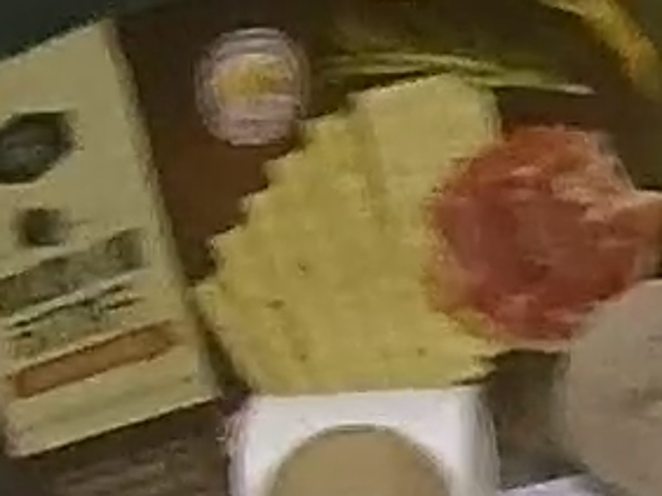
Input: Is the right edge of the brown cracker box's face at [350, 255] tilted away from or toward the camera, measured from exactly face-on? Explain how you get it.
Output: Normal (right, down, forward): x=-0.34, y=0.31, z=-0.89
Result: toward
